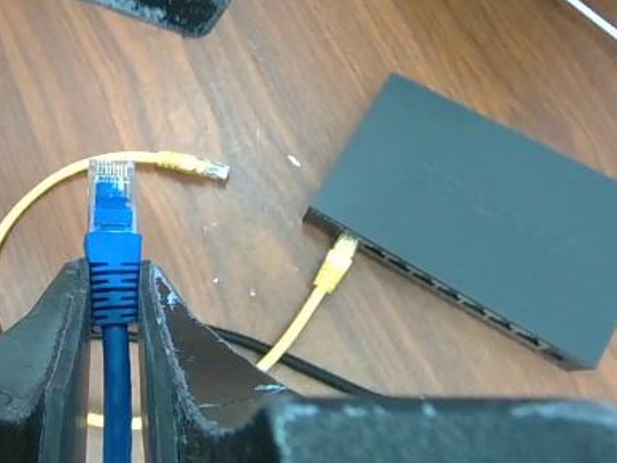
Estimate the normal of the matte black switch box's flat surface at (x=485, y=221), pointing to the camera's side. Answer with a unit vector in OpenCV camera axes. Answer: [0.16, -0.27, -0.95]
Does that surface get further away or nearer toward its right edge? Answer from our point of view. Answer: Further away
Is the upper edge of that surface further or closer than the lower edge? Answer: Further
